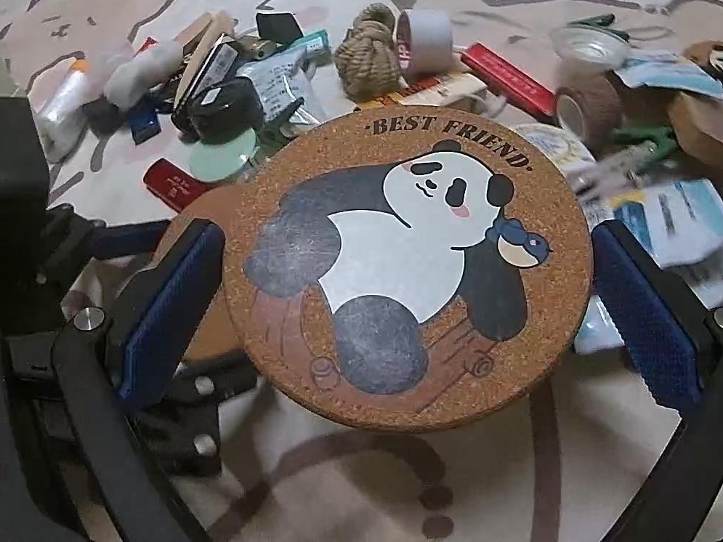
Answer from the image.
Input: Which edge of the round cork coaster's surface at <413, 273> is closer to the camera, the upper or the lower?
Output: Lower.
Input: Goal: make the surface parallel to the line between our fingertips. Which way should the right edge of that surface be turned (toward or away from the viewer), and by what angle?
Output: Turn it 2° away from the viewer.
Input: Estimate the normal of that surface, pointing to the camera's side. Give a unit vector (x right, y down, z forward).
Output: x=-0.12, y=-0.37, z=-0.92
